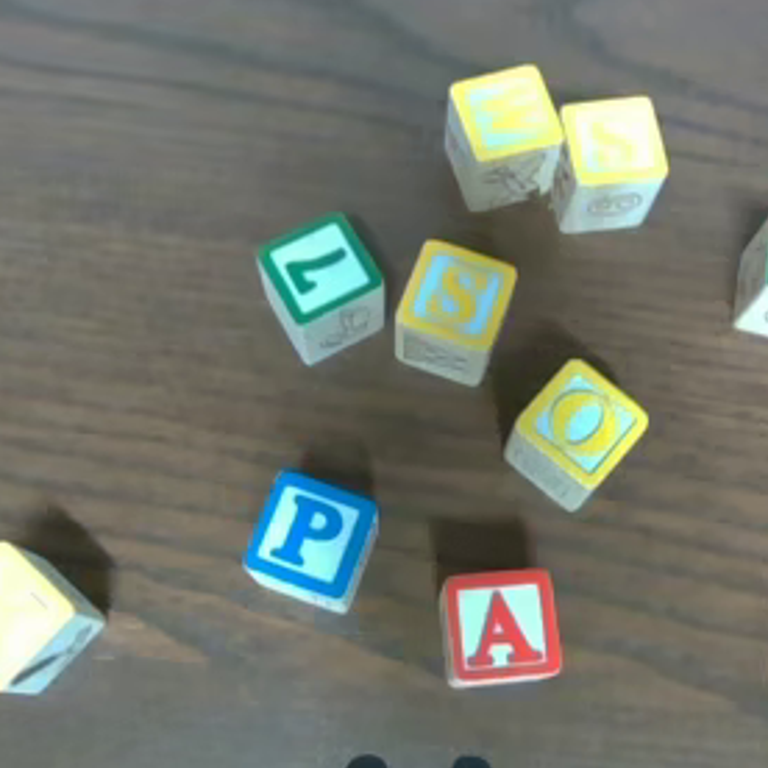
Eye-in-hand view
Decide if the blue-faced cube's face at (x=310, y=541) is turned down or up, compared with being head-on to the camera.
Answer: up
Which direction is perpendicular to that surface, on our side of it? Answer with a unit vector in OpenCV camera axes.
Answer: (-0.01, -0.38, -0.93)
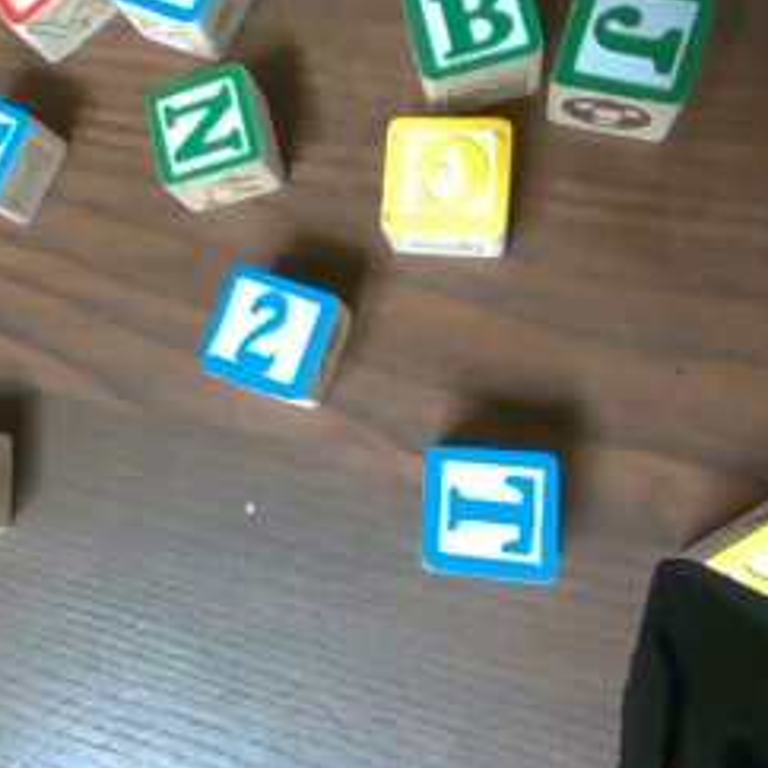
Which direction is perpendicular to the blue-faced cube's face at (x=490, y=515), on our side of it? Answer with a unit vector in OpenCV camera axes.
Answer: (-0.12, -0.08, -0.99)
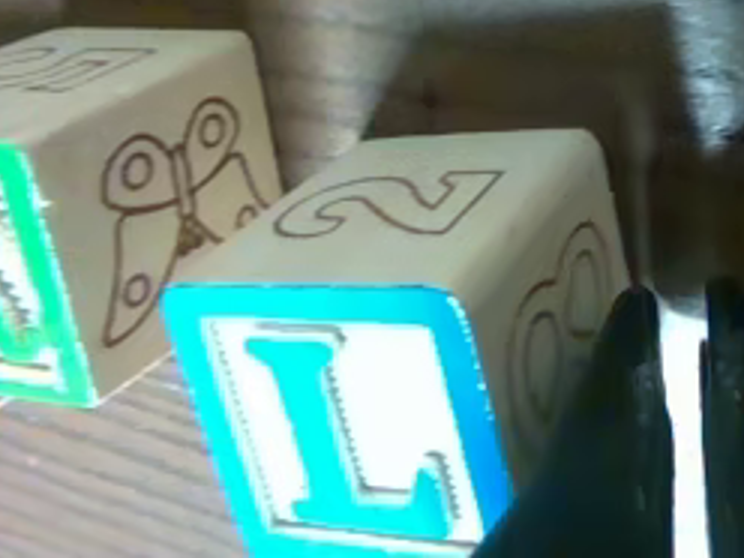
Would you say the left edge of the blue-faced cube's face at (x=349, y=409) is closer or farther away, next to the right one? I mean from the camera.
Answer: farther away
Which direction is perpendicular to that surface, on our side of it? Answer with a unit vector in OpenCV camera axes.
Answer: (-0.47, 0.50, -0.73)
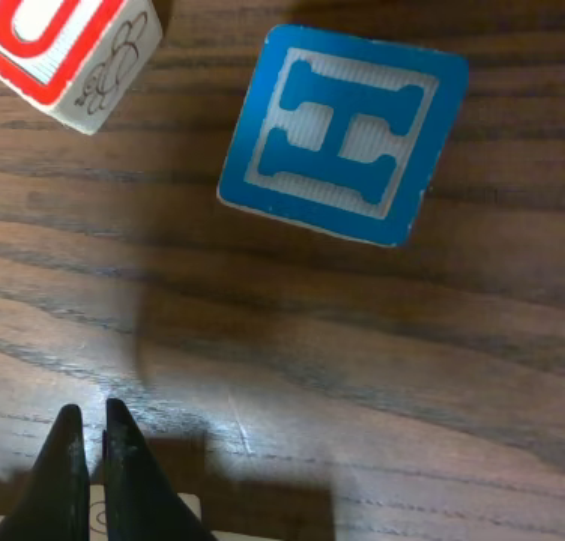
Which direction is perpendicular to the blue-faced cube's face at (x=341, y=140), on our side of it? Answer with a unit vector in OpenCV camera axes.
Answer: (0.09, 0.08, -0.99)
